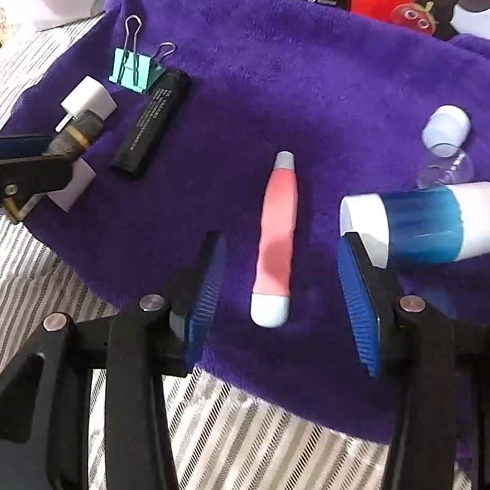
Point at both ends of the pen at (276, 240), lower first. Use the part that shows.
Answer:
(267, 328) and (285, 151)
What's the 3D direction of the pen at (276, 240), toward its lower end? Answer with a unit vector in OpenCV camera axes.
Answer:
(-0.13, 0.96, -0.25)
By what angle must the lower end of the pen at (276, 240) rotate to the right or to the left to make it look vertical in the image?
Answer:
turn it right by 6 deg
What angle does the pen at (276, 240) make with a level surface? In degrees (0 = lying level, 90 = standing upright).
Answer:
1 deg
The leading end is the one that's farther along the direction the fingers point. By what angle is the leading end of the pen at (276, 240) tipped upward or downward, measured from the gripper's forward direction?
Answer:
up by 44 deg
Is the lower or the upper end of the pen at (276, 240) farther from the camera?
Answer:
upper
